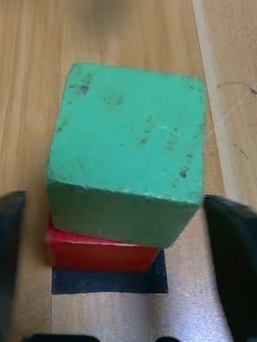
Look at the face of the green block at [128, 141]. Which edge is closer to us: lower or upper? lower
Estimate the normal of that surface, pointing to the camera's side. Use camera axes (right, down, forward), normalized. x=0.07, y=-0.41, z=-0.91
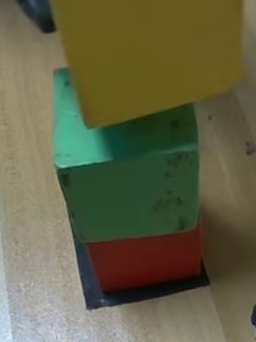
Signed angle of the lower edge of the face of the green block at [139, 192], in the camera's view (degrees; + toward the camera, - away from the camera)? -52
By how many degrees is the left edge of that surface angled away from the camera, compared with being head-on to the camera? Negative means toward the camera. -9
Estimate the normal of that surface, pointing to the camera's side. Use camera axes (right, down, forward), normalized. x=0.09, y=0.75, z=-0.65
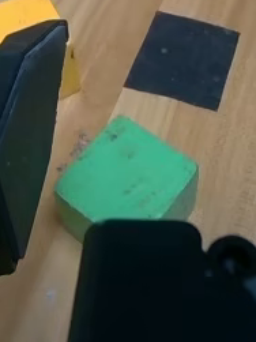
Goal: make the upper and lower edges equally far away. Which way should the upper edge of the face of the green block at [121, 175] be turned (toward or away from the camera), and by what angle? turn it 26° toward the camera
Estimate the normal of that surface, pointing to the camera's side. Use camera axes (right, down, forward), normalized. x=-0.08, y=-0.44, z=-0.89
